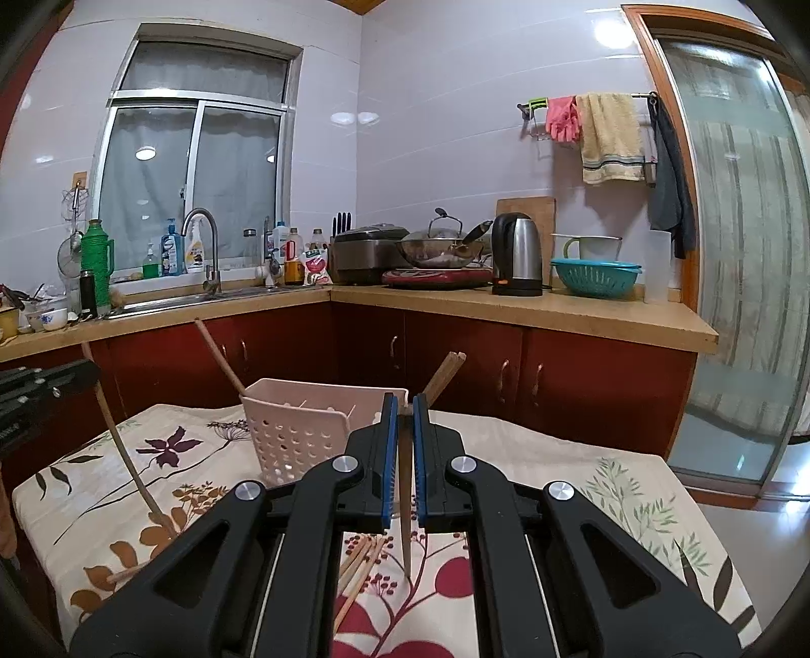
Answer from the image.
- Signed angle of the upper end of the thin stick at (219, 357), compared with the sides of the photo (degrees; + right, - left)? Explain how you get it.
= Ends: upper (196, 318); lower (245, 395)
Result: -32
